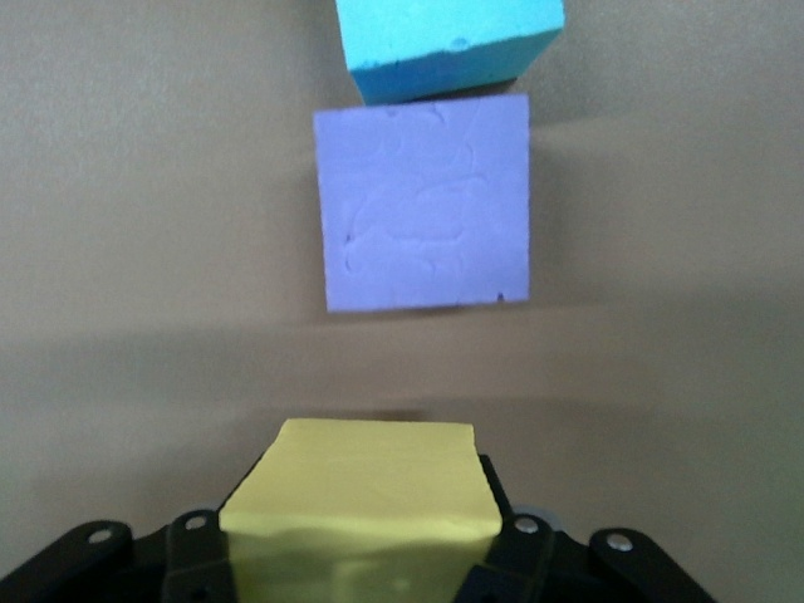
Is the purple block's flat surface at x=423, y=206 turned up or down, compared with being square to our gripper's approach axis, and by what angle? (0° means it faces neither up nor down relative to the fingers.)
down by 7 deg
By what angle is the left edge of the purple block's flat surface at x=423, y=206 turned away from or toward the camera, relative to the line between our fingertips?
0 deg
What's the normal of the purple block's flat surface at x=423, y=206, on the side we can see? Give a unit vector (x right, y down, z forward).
(-0.01, 0.20, -0.98)
